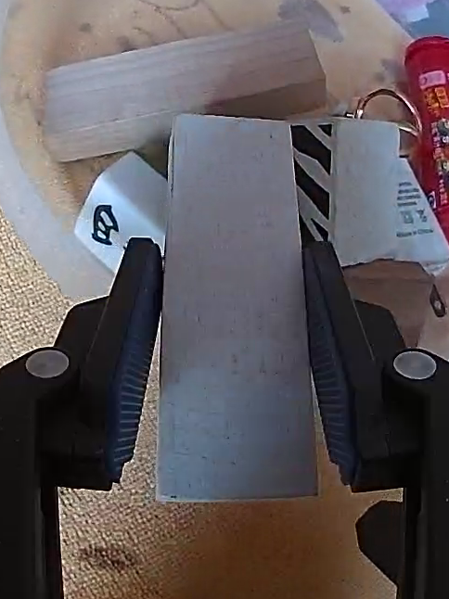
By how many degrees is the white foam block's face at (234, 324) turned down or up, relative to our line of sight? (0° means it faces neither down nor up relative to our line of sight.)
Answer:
up by 20 deg
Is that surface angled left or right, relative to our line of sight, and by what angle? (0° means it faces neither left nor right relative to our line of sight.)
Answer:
right by 8 deg
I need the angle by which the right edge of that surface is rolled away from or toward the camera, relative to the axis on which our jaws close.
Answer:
away by 6 deg
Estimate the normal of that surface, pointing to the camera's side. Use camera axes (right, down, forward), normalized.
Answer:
[0.12, -0.38, -0.92]
